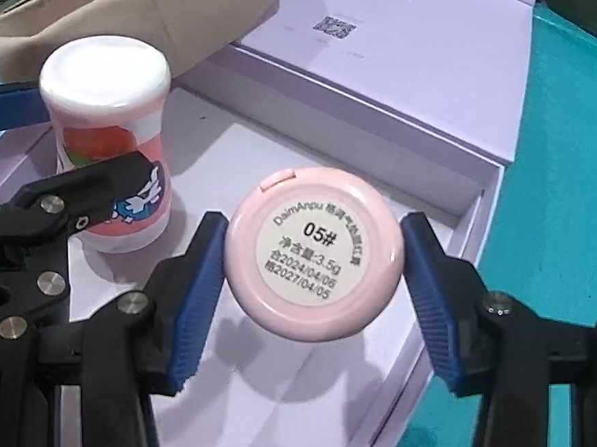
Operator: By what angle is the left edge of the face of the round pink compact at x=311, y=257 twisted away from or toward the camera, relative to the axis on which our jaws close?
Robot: away by 7 degrees
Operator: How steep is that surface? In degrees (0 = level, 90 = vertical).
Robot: 15 degrees
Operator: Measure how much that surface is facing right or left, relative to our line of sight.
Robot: left by 6 degrees
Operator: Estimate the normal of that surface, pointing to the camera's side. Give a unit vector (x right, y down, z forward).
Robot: [-0.14, -0.15, -0.98]
